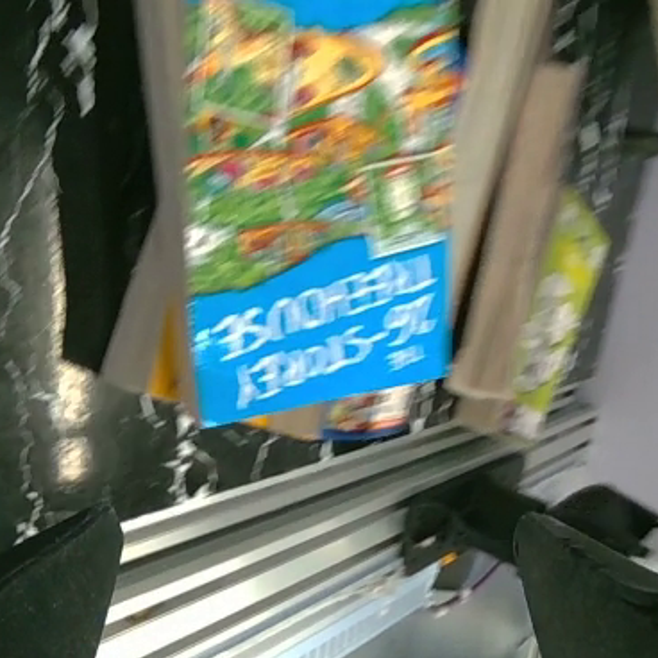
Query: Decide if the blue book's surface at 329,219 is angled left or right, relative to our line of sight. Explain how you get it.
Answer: Normal (right, down, forward): [0.56, 0.15, -0.81]
Result: Right
